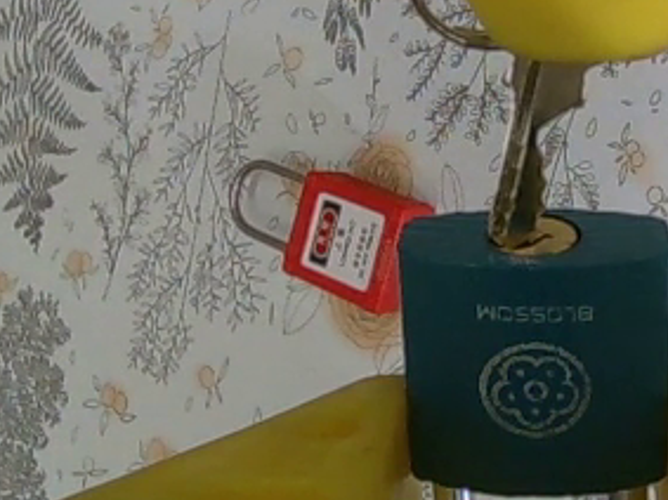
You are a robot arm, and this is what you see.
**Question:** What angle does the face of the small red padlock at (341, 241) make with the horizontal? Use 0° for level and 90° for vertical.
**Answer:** 1 deg.

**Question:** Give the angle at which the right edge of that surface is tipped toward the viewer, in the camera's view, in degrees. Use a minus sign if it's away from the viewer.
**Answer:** 38

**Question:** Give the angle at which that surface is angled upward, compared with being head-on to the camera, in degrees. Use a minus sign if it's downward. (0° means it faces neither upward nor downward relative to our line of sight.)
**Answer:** -1

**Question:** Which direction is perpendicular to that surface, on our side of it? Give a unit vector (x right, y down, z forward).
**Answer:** x=-0.62, y=0.02, z=-0.79

